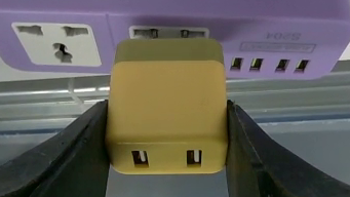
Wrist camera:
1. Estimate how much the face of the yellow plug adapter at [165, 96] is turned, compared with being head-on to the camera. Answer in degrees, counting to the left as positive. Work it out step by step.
Normal (right, down, forward): x=-0.02, y=-0.44, z=-0.90
Result: 3
